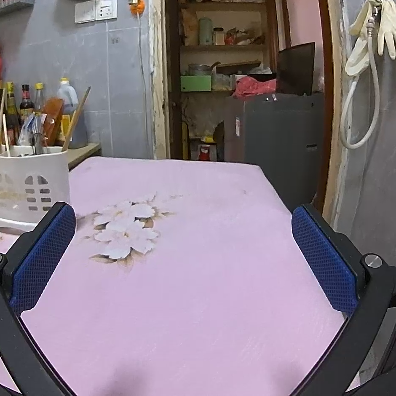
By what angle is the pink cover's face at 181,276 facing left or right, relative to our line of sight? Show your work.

Normal (right, down, forward): (-0.01, -0.90, -0.43)
Result: Left by 2°

